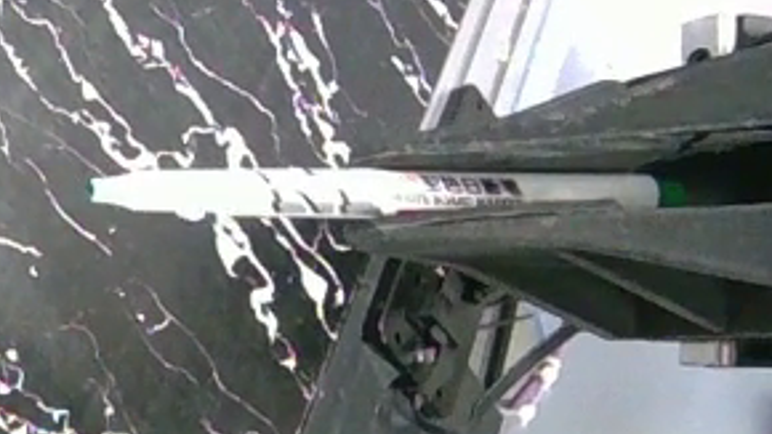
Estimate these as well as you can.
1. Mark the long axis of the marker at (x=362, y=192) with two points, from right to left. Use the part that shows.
(x=681, y=190) and (x=94, y=194)
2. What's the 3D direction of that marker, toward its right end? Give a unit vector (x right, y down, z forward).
[0.89, 0.01, 0.46]
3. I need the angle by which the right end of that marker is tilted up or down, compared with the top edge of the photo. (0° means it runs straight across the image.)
0 deg
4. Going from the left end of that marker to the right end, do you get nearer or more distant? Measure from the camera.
More distant
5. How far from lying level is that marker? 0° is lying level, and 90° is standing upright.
32 deg
